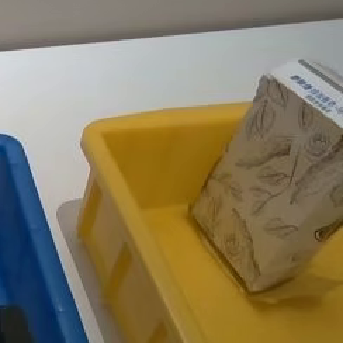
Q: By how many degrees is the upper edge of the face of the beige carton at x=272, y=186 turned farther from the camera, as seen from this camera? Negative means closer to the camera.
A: -10
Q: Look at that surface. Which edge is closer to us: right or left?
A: The right edge.
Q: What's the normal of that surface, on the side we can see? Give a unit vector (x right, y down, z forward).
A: (-0.82, 0.11, -0.56)
